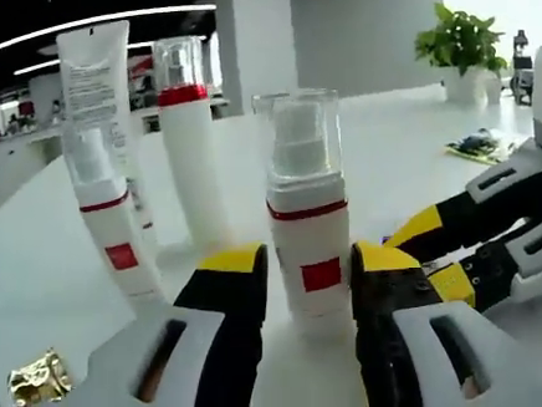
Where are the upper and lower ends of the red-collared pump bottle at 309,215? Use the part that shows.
294,91 and 325,337
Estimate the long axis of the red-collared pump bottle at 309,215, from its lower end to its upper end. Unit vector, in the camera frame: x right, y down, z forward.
(-0.15, -0.90, -0.41)
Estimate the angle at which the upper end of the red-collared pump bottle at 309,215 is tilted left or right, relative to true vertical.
2° left
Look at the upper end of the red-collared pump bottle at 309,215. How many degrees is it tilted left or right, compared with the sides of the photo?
7° left
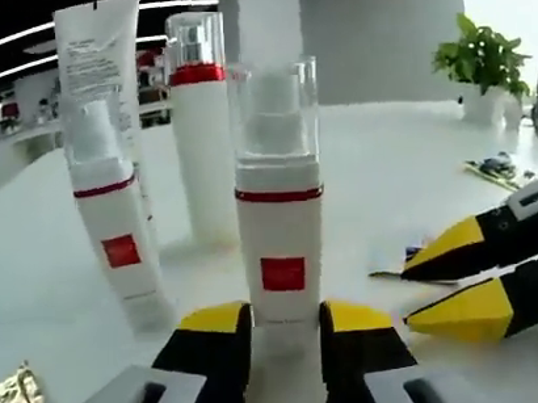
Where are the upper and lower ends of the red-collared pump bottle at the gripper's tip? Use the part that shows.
272,60 and 286,351
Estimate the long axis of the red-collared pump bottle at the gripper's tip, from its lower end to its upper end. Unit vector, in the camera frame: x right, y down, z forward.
(-0.06, -0.93, -0.36)
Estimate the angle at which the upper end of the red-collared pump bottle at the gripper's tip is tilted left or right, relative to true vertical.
0°
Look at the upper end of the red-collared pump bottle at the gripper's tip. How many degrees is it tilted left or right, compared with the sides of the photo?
3° left
